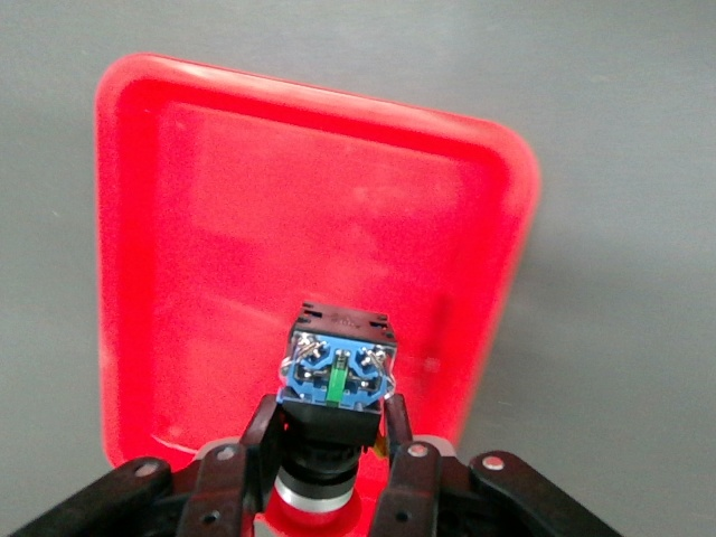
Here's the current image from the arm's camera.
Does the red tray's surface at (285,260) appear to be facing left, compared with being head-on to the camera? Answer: yes
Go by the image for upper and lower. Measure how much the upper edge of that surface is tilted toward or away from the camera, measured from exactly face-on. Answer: 18° toward
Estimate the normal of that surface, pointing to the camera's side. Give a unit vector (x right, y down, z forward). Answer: [-0.14, 0.32, -0.94]
